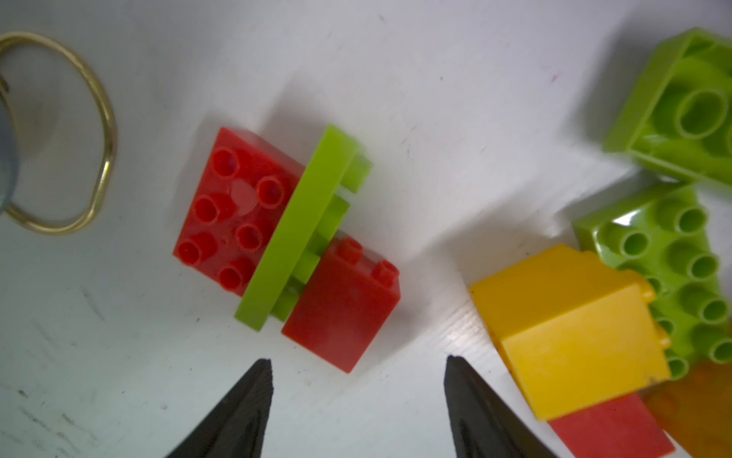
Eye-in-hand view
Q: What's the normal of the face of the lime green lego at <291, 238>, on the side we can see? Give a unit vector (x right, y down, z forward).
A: (-0.09, 0.25, -0.96)
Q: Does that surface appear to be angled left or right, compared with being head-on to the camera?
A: left
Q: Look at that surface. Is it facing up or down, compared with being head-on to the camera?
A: down
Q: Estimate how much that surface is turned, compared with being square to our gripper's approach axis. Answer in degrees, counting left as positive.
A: 7
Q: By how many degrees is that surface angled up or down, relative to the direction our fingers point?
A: 13 deg up
